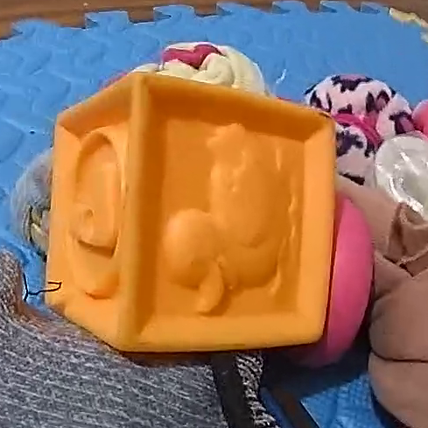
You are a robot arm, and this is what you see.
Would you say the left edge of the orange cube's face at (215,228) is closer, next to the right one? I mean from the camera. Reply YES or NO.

YES

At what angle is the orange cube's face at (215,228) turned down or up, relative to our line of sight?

1 degree down

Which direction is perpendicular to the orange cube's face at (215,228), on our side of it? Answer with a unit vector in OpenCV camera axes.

(0.55, -0.01, -0.83)

